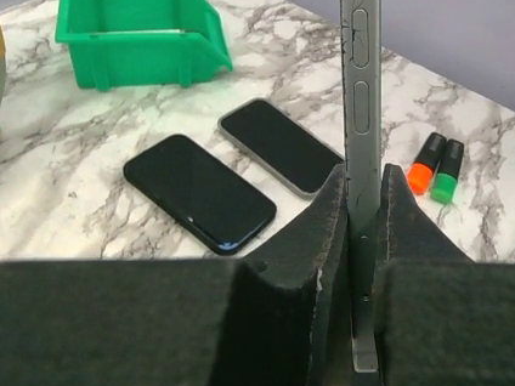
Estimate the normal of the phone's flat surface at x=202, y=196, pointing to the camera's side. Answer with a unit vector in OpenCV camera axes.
[0.06, -0.59, -0.80]
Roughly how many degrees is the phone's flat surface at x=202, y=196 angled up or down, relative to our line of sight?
36° up
